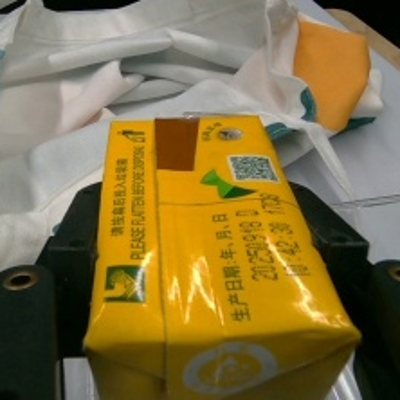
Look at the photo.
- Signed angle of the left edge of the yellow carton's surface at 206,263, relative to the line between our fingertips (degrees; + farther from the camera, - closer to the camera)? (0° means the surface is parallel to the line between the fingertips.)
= 2
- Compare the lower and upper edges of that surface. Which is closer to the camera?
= the lower edge
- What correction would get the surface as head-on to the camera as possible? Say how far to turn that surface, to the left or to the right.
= turn it to the left by 5°
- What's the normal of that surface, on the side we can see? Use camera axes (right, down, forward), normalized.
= (0.06, -0.68, -0.73)
